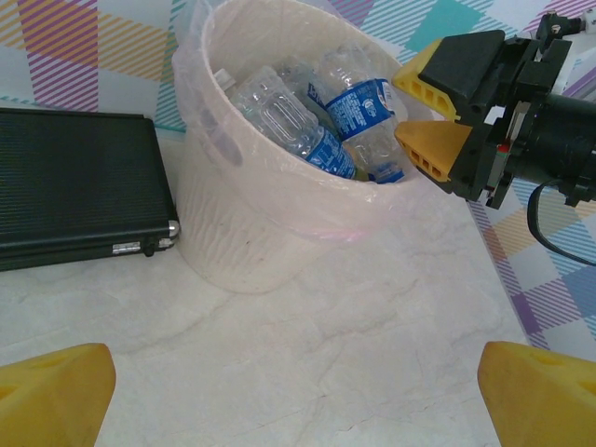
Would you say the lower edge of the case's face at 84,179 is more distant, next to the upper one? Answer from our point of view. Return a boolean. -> false
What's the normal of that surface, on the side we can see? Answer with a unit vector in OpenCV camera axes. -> [0.42, -0.50, -0.76]
